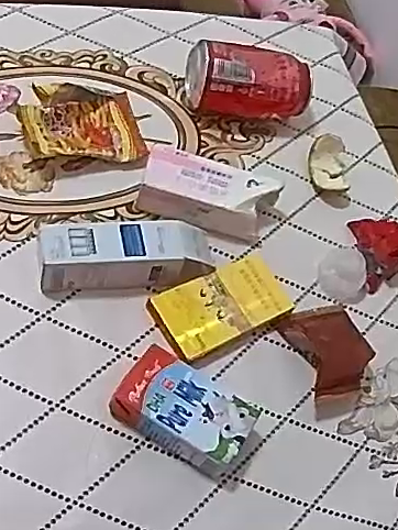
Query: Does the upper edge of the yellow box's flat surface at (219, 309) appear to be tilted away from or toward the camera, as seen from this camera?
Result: Away from the camera
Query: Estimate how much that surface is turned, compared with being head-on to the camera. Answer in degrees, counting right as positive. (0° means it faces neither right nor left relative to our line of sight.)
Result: 17
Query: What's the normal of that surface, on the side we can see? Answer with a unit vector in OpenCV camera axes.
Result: x=0.24, y=-0.51, z=-0.83
